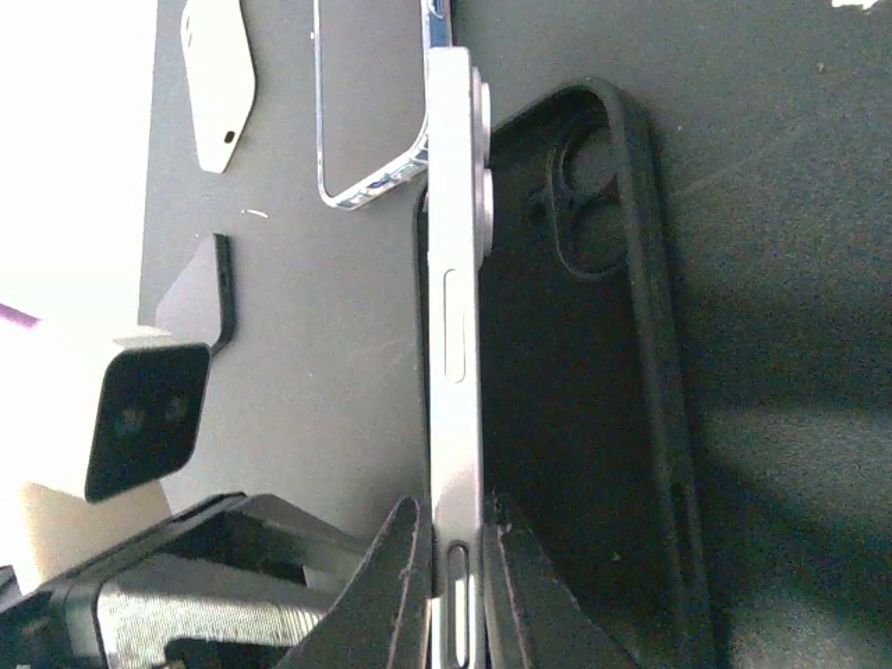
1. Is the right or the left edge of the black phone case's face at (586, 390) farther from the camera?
Left
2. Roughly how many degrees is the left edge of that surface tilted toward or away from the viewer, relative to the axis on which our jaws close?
50 deg away
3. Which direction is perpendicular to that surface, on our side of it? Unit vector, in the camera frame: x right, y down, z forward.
[-0.77, -0.01, -0.64]
